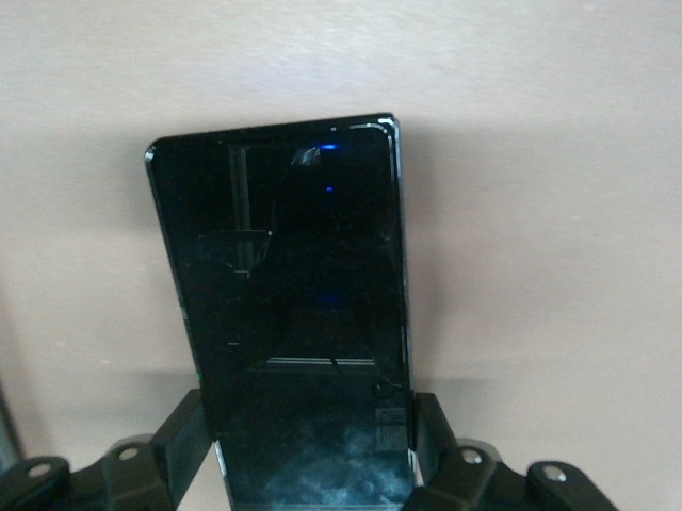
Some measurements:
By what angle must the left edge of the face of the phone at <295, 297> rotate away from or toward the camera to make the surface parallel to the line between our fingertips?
Turn it toward the camera by 5°.
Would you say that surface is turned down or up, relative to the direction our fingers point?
Down.
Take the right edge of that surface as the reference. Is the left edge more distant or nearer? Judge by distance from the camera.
More distant.
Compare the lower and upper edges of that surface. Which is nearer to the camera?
The upper edge.
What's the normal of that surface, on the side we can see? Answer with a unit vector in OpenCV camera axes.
x=-0.07, y=0.35, z=-0.93
